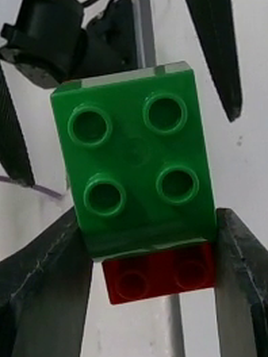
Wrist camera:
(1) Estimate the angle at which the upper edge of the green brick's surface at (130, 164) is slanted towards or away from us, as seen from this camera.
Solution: 20° towards
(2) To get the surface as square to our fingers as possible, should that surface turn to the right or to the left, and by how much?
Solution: turn it 6° left
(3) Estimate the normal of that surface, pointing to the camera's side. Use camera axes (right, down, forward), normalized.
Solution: [0.02, 0.36, -0.93]
